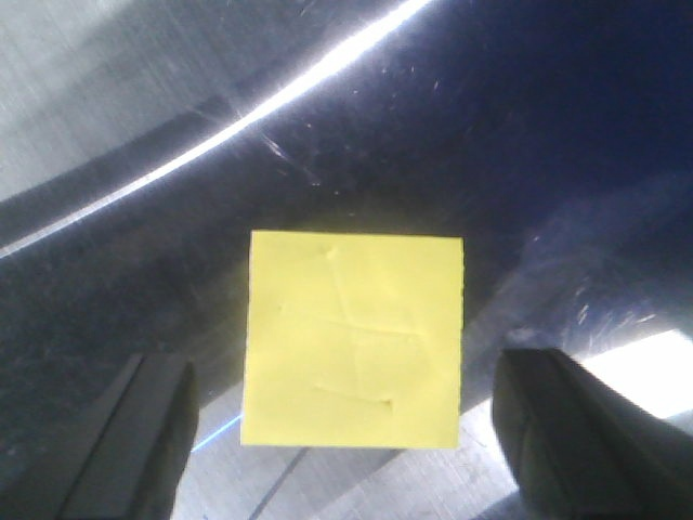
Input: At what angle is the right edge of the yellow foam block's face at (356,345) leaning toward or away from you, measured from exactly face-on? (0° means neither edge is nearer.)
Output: Away by 6 deg.
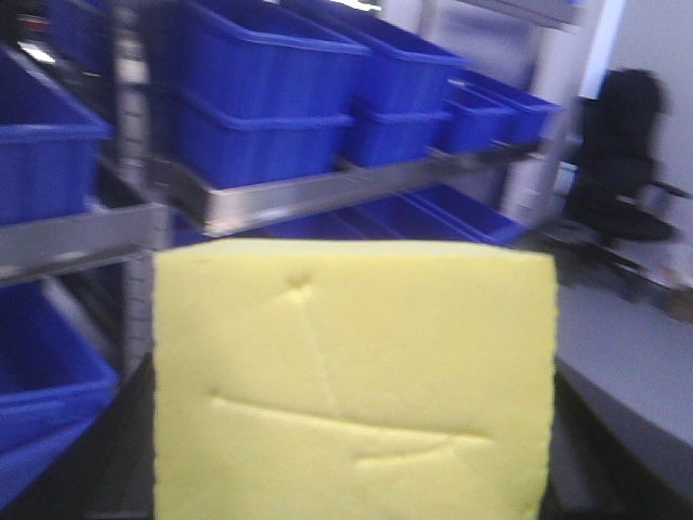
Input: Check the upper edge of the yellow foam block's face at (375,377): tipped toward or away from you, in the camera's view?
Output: Toward.
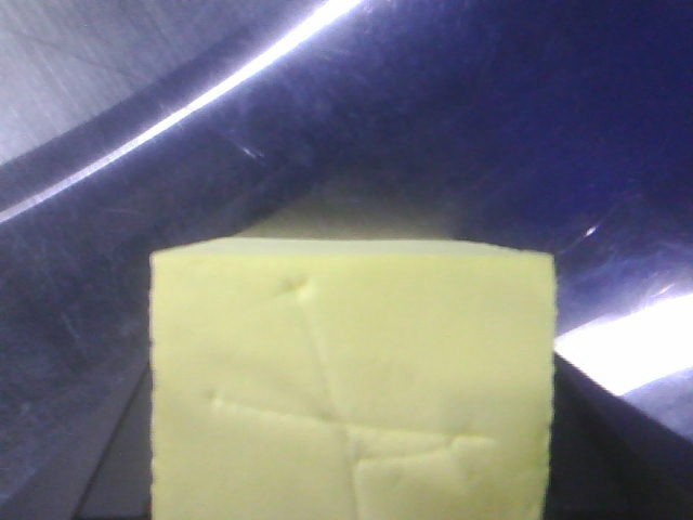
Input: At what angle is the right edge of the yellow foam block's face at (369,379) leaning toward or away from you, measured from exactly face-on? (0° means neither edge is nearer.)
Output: 0 deg.
